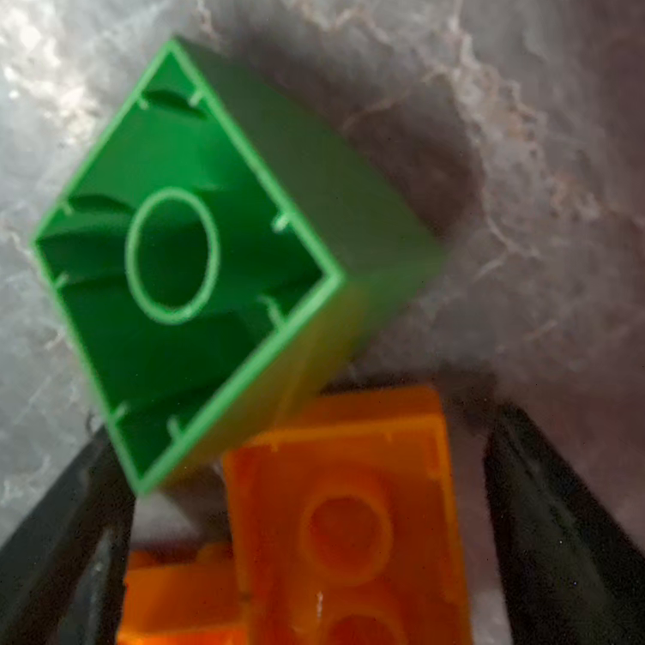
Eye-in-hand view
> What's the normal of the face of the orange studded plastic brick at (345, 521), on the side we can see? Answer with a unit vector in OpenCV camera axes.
x=-0.04, y=0.40, z=-0.91
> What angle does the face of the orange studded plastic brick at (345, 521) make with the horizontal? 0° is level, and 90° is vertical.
18°
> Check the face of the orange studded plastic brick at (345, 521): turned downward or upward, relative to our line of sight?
down
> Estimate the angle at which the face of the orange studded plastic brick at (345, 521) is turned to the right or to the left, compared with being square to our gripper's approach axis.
left by 5°
